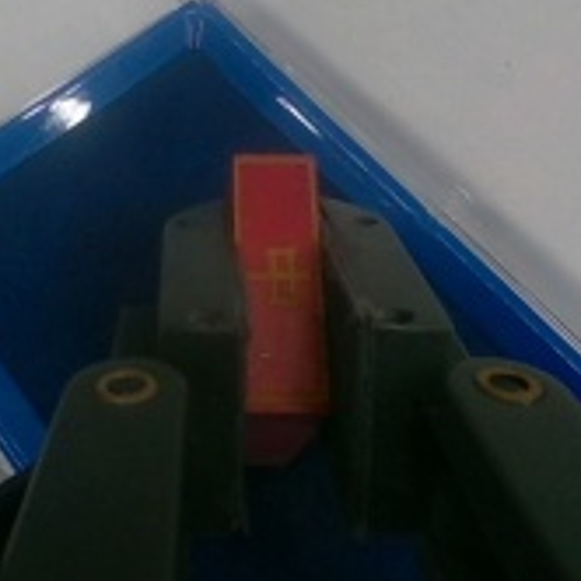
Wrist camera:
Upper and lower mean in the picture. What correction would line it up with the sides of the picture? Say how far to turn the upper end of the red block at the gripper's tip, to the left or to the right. Turn it right by 4°
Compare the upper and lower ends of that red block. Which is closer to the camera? Lower
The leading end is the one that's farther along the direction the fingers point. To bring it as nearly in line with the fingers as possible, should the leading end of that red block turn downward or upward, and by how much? Turn it down by 47°
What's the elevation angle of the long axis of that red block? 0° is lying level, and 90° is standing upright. 1°
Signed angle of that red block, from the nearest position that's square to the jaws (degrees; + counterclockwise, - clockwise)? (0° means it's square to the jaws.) 2
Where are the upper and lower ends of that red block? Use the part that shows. 271,154 and 291,463
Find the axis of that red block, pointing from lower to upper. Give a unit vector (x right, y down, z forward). x=-0.06, y=-0.94, z=0.34
